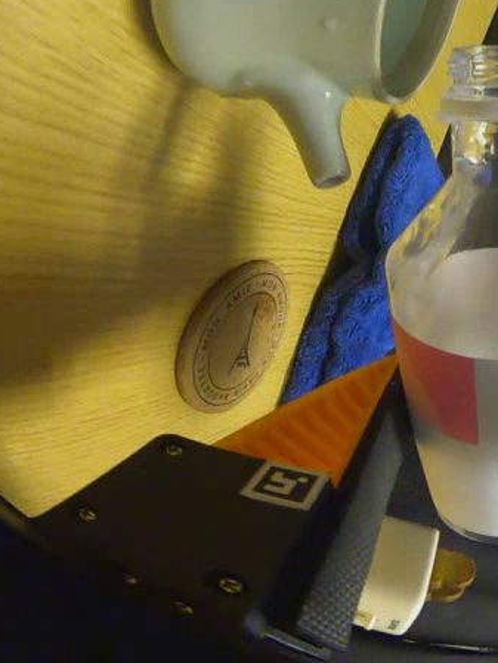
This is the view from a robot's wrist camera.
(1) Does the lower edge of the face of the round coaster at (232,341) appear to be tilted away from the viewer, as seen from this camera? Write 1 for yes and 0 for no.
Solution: 1
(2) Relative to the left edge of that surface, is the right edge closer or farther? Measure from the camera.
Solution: farther
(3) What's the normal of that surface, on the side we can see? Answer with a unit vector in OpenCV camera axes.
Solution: x=0.79, y=0.35, z=-0.51
